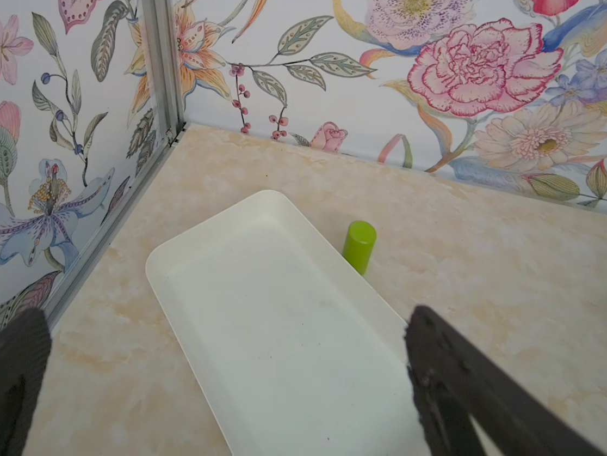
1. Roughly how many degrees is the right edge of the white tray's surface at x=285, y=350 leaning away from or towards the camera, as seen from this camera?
6° away
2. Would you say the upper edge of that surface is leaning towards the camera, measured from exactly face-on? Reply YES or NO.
NO
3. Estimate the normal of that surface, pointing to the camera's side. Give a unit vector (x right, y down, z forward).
x=0.12, y=-0.63, z=-0.77
